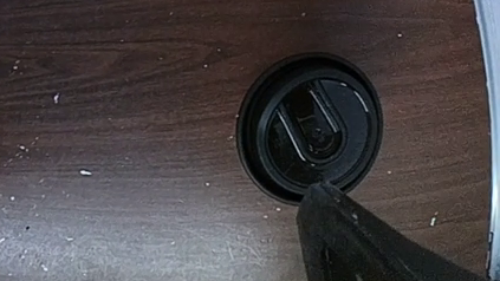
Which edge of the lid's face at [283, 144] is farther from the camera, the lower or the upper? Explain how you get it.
Normal (right, down, forward): x=0.10, y=0.13, z=-0.99
Result: lower
